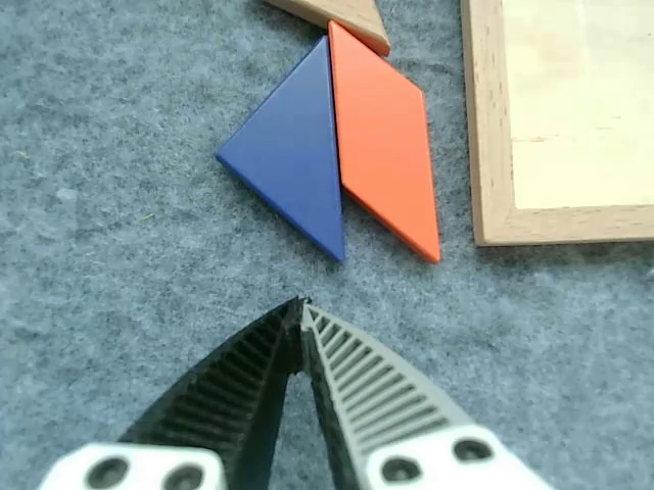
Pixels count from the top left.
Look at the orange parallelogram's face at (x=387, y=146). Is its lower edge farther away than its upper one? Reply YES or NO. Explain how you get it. Normal (right, down, forward): x=0.03, y=-0.09, z=-1.00
Result: NO
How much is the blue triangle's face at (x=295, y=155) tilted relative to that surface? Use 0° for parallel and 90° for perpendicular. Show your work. Normal (right, down, forward): x=0.00, y=-0.11, z=-0.99
Other normal: x=0.03, y=-0.09, z=-1.00
Result: 2°
